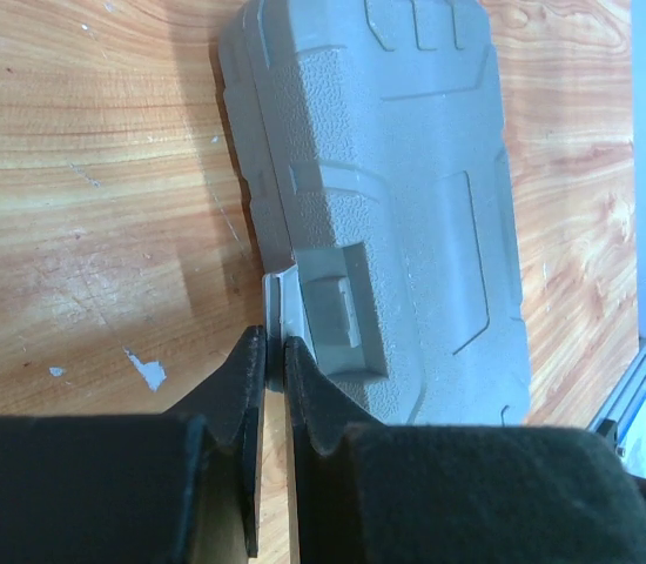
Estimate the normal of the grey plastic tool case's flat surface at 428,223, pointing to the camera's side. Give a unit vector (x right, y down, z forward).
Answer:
x=0.70, y=0.01, z=-0.72
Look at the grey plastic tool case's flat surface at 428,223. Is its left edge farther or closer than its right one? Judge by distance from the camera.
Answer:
Closer.
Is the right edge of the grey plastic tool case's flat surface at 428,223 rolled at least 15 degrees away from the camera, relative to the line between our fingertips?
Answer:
Yep.
